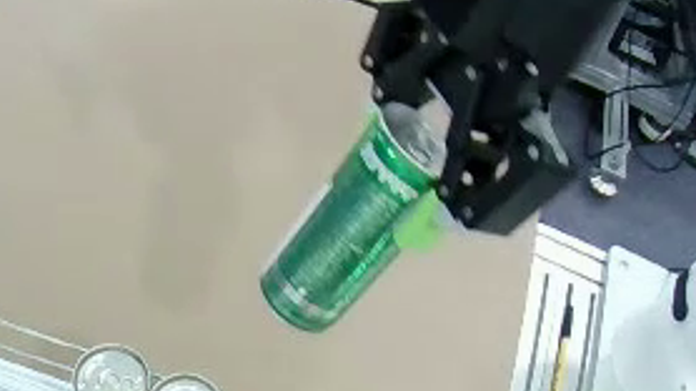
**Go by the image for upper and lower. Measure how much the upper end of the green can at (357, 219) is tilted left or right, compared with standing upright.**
right by 13°

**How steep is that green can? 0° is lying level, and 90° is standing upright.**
64°

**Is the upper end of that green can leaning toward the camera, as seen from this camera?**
yes

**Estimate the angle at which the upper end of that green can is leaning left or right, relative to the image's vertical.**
right by 34°

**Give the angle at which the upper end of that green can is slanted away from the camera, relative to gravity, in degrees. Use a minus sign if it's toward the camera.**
24

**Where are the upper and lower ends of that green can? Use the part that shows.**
(425, 117) and (288, 321)

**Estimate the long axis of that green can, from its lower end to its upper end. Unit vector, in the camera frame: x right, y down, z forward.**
[0.48, -0.71, -0.52]

